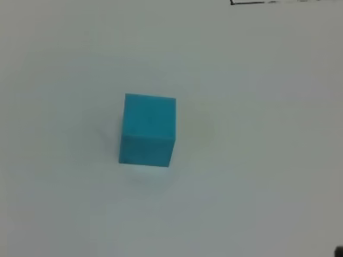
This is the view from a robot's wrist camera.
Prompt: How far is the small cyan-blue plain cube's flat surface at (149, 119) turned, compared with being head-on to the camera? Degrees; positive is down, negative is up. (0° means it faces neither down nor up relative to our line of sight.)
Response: -35

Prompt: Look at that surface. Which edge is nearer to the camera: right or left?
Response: Left

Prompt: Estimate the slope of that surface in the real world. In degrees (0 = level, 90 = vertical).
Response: 2°

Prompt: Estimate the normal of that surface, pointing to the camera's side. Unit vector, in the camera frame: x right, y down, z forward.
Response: [0.16, -0.55, -0.82]

